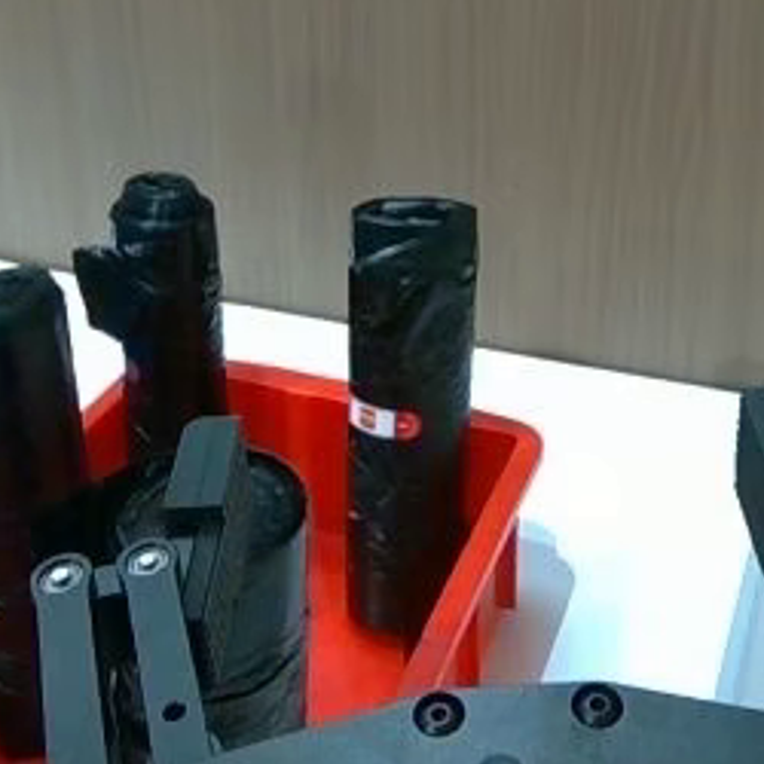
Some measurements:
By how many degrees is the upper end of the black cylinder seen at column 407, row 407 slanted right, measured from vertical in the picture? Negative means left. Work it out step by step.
Ends: upper column 415, row 198; lower column 398, row 636
Result: 2

